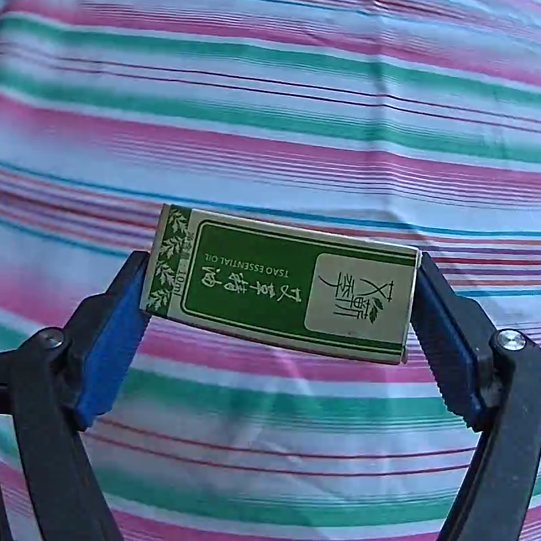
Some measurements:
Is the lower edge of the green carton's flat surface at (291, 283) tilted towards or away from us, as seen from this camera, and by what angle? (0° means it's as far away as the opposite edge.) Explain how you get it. Normal (right, down, forward): x=-0.03, y=-0.06, z=-1.00
Result: towards us by 2 deg
